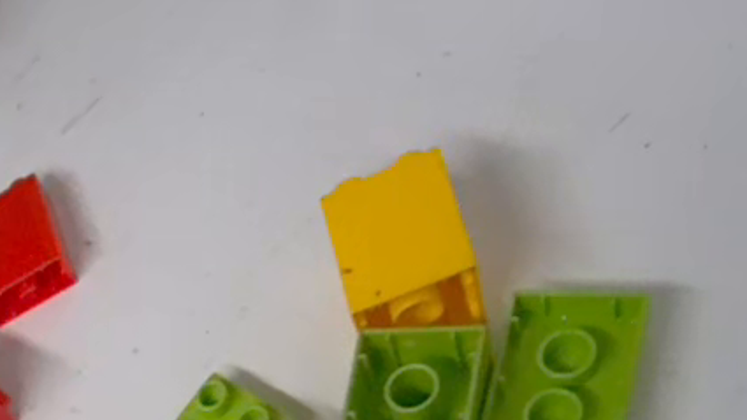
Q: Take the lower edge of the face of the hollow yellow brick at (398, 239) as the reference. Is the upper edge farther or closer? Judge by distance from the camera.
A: Farther
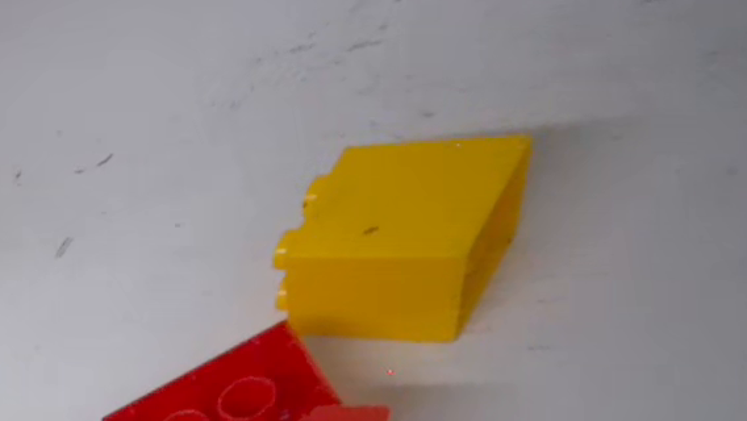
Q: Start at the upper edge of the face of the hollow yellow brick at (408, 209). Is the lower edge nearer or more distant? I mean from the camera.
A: Nearer
